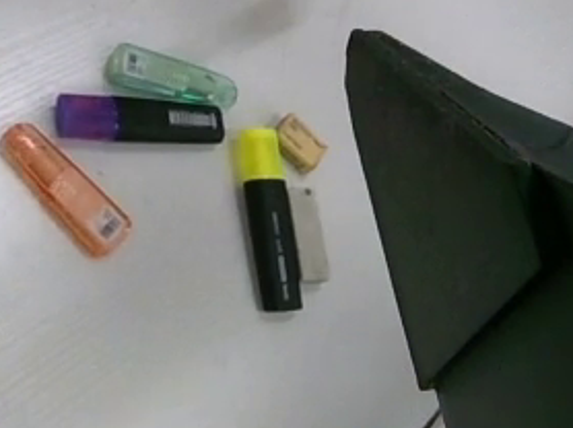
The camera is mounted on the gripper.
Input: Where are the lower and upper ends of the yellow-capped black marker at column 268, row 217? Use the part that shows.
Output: column 285, row 310 and column 252, row 129
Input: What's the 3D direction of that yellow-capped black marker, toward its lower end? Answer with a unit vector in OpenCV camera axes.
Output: [0.17, 0.97, -0.20]
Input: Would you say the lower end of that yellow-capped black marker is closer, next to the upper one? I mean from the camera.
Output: yes
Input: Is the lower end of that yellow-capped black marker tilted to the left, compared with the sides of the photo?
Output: no
